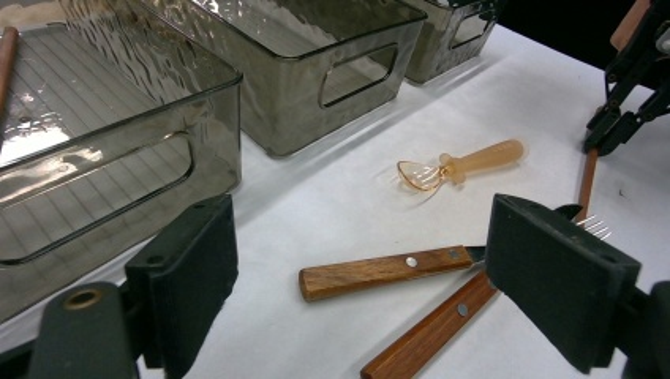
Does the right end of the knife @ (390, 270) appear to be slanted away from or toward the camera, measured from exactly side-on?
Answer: Away from the camera
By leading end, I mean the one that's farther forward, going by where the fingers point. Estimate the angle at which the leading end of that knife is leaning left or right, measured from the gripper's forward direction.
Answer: Right by 73 degrees
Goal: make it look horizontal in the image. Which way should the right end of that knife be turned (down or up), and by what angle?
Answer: Turn it down by 11 degrees
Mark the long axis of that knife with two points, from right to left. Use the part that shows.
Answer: (485, 251) and (299, 287)
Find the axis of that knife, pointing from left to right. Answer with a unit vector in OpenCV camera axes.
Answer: [0.96, -0.11, 0.27]
